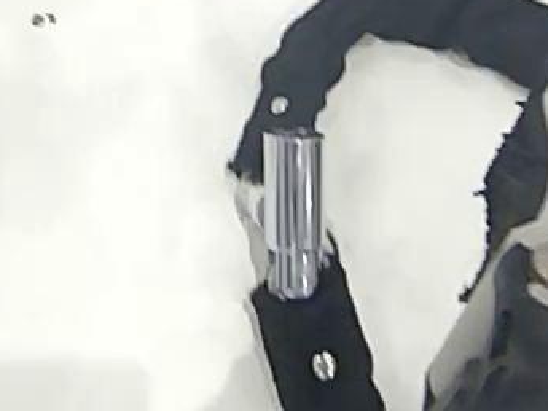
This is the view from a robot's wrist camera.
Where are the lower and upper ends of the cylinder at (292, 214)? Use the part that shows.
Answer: (295, 300) and (288, 131)
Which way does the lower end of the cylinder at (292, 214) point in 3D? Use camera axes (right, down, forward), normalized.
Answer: x=0.02, y=0.99, z=0.14
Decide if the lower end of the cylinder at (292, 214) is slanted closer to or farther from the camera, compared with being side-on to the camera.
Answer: Farther.
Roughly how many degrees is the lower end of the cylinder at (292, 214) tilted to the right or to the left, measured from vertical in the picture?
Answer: Right by 2 degrees.
